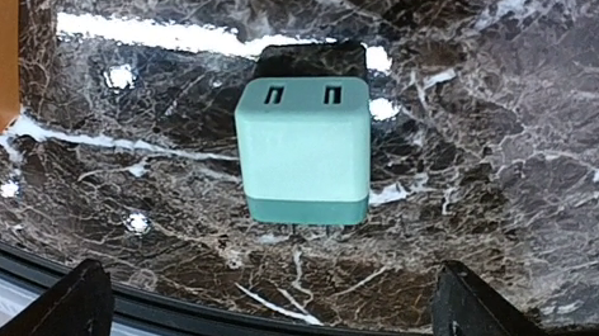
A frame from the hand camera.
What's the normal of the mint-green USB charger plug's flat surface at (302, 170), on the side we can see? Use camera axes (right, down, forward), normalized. x=-0.12, y=0.59, z=-0.80
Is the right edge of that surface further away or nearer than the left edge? nearer
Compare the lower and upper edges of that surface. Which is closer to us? upper
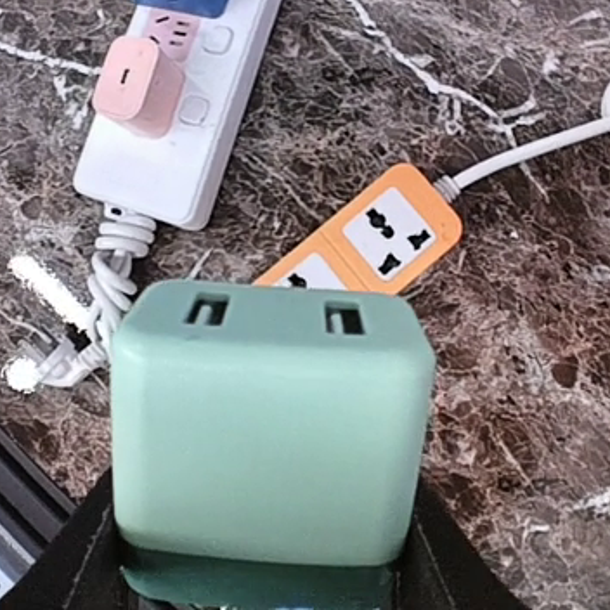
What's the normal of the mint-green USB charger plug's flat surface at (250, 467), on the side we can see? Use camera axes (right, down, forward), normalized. x=-0.03, y=0.26, z=-0.96
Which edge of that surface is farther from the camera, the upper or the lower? lower
